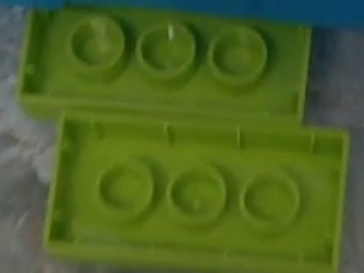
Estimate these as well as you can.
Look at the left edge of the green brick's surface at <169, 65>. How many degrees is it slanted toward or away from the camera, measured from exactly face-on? 7 deg away from the camera
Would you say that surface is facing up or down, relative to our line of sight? Up
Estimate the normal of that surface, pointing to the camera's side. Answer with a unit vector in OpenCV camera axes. (-0.10, -0.35, -0.93)
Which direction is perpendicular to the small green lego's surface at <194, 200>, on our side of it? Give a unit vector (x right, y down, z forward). (-0.05, -0.46, -0.88)
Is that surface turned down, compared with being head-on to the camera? Nope
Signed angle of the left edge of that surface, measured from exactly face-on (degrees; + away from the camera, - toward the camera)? 2
